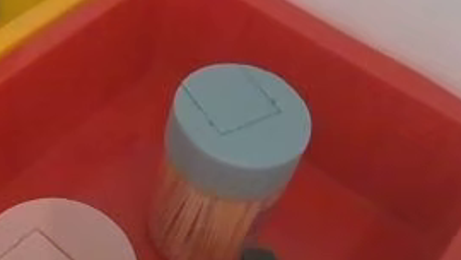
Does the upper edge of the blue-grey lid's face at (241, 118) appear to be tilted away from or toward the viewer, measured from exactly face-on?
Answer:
Away
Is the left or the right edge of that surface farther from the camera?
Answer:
Right
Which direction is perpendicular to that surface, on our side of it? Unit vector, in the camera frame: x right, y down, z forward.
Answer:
x=0.21, y=-0.59, z=-0.78
